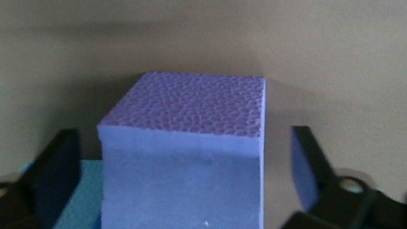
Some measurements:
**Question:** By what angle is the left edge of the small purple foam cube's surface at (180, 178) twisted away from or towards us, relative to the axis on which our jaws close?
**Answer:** Away from us by 10 degrees

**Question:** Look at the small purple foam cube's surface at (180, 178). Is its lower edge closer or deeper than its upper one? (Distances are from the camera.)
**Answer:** Deeper

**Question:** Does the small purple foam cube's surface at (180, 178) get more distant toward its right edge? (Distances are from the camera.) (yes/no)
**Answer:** No

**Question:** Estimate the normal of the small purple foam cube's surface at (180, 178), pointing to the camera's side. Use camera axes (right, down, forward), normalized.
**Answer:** [-0.19, 0.40, -0.90]

